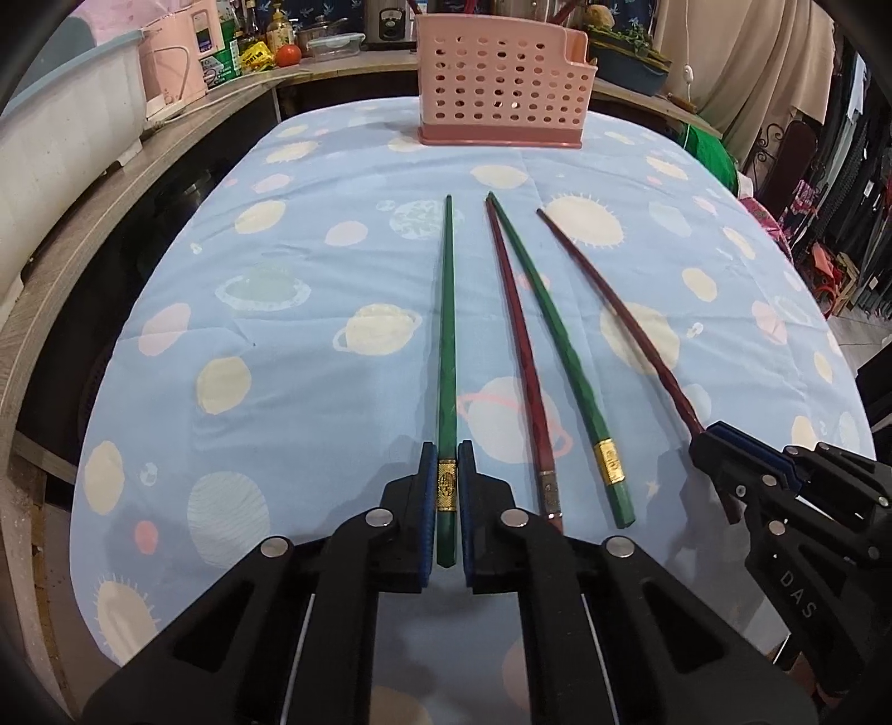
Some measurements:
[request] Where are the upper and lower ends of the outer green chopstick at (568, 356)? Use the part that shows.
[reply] (489, 193) and (626, 526)
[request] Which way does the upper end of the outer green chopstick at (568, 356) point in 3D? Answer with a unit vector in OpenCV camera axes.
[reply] [-0.17, -0.84, 0.52]
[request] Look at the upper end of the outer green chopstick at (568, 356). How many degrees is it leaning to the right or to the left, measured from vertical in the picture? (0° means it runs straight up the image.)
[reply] 22° left
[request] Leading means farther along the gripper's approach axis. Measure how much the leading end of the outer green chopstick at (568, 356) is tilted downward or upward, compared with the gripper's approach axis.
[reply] 42° up
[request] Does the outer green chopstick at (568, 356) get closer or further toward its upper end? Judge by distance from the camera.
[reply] further
